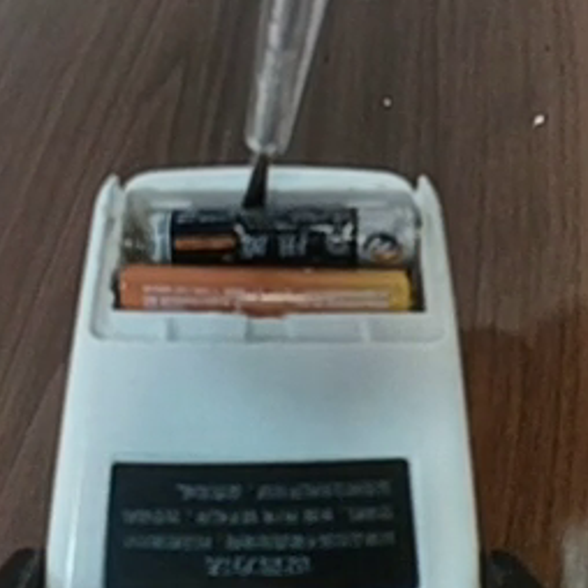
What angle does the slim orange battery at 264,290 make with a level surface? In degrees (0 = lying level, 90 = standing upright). 27 degrees
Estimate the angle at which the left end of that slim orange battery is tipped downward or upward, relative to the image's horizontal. 1 degree upward
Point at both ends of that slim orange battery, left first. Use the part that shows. 118,286 and 411,291
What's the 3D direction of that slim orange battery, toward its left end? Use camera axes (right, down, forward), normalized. [-1.00, -0.02, -0.02]
